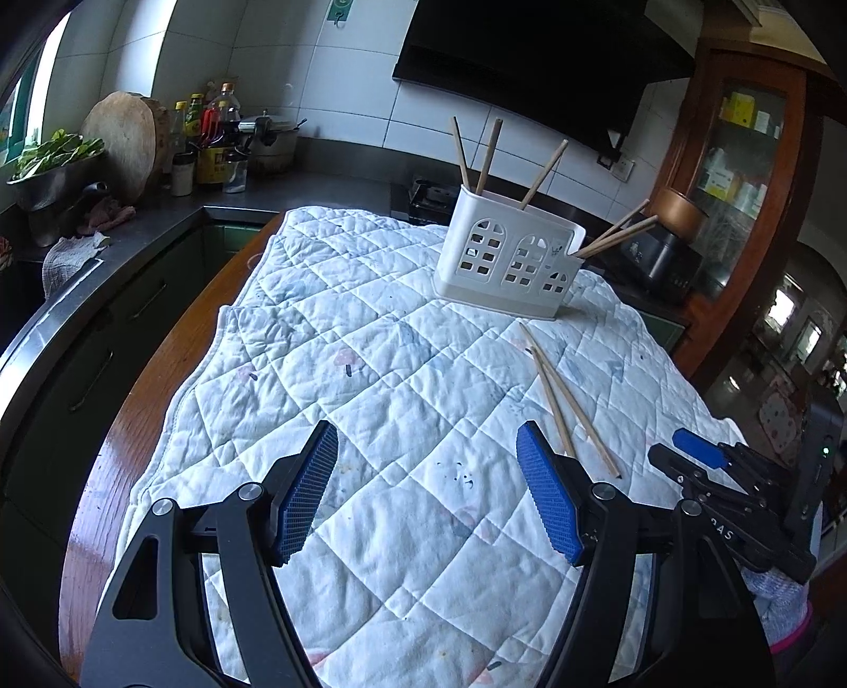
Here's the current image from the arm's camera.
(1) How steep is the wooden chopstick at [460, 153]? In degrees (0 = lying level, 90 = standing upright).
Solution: 60 degrees
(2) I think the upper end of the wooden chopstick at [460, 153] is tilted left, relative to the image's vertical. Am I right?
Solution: Yes
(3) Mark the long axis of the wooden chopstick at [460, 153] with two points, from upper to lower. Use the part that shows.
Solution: [452, 116] and [468, 190]
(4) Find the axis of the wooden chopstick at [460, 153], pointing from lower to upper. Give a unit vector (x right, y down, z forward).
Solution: (-0.20, -0.90, -0.38)
